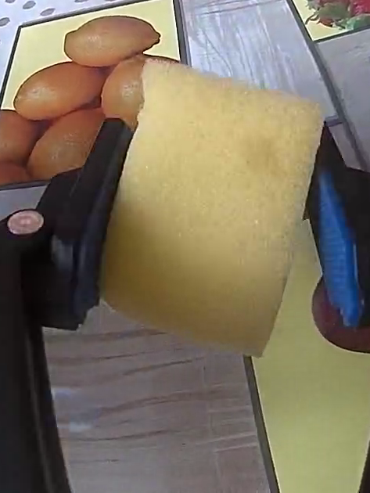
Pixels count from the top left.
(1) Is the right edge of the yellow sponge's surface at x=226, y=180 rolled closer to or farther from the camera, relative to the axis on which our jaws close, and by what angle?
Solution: 4° closer
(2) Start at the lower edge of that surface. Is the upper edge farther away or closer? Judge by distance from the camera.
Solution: farther away
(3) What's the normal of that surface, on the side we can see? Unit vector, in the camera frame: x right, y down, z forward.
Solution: x=-0.12, y=-0.16, z=-0.98
